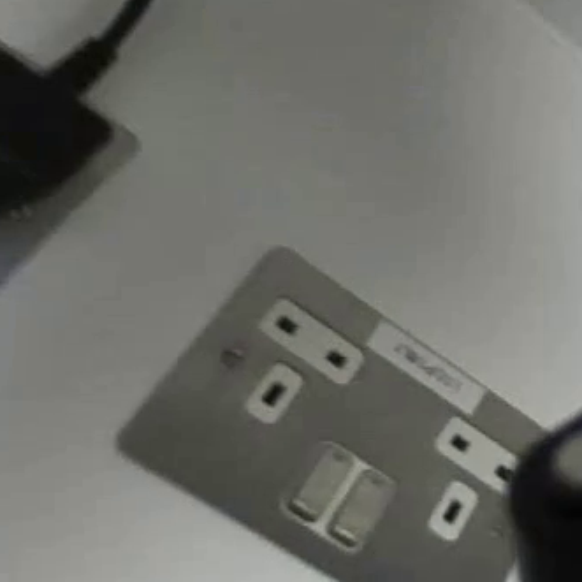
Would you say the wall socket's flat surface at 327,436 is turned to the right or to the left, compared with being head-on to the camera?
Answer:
right
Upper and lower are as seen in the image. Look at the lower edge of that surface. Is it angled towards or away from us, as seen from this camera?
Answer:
towards
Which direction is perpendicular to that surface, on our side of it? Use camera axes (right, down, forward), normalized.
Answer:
x=0.35, y=-0.27, z=-0.90
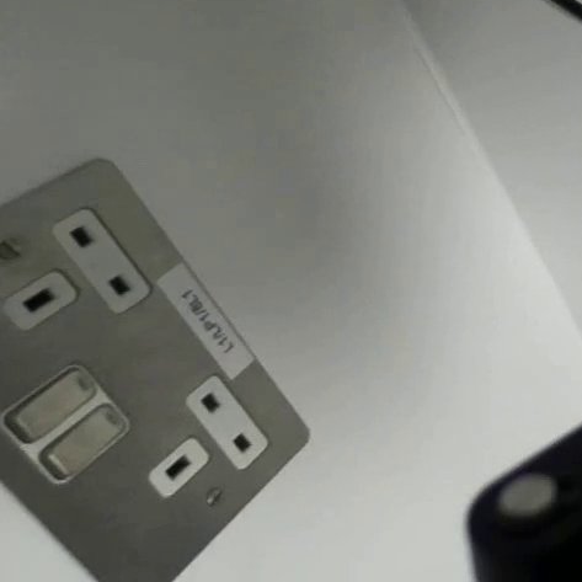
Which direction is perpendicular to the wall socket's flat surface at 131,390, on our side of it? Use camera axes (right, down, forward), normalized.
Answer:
x=0.56, y=-0.05, z=-0.82
